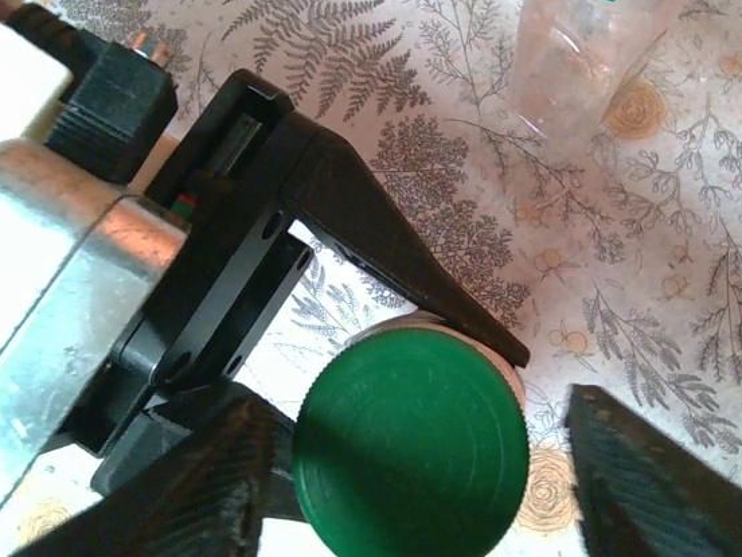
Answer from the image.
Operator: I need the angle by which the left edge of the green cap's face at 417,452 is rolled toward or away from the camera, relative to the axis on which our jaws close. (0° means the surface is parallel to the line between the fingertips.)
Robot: away from the camera by 6 degrees
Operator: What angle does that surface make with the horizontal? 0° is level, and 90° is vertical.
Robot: 4 degrees
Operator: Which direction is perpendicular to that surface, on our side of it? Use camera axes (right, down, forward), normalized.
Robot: x=-0.19, y=-0.12, z=-0.97
